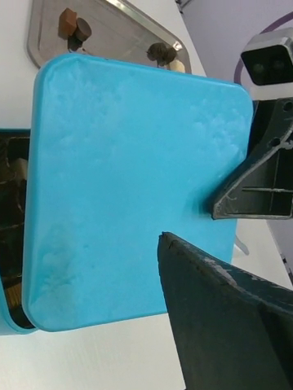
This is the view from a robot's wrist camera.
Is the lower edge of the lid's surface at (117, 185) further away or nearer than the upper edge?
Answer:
Further away
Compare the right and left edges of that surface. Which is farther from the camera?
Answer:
Right
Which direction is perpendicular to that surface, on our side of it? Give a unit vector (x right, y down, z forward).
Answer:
[0.62, 0.15, -0.77]
